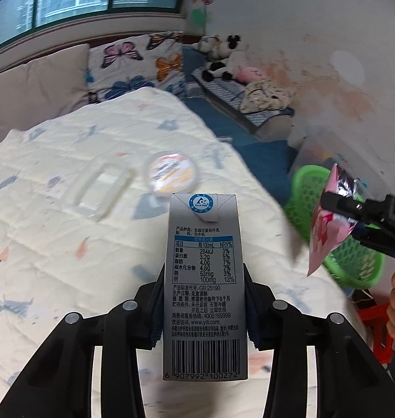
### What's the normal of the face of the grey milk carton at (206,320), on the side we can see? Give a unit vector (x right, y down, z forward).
x=0.01, y=-0.59, z=-0.81

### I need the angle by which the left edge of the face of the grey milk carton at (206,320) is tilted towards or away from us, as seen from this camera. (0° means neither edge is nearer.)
3° towards

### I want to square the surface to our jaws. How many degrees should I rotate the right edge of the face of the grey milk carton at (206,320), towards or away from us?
turn it 1° towards us

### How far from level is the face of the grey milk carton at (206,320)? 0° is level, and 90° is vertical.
9°

